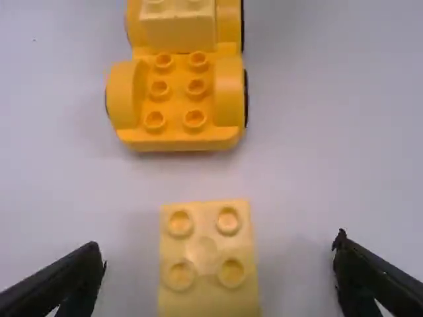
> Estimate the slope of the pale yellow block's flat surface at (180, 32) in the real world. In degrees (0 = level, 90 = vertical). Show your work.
Normal (right, down, forward): x=-0.04, y=0.88, z=-0.47
Up: x=-0.08, y=-0.42, z=-0.90
Result: 87 deg
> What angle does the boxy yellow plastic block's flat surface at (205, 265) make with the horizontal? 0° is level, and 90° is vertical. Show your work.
Normal (right, down, forward): x=-0.02, y=-0.41, z=-0.91
Up: x=-0.08, y=-0.42, z=-0.90
Result: 3 deg
